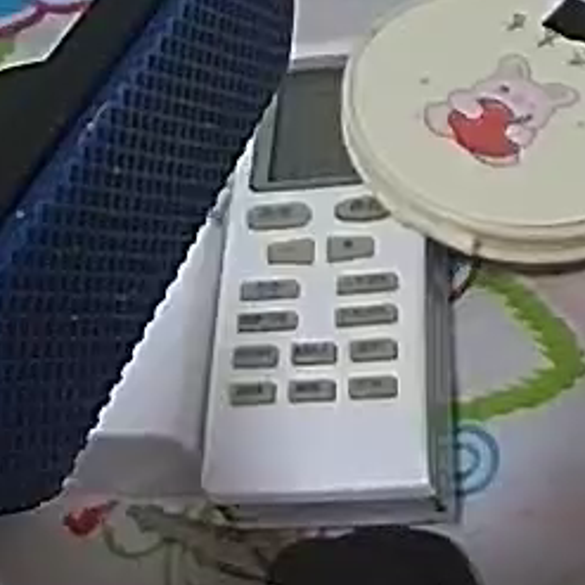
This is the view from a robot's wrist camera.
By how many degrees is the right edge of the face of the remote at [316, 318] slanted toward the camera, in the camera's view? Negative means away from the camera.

22

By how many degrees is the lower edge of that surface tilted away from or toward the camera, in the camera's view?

toward the camera by 35°

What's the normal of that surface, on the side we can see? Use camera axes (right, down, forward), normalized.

(-0.32, -0.56, -0.76)

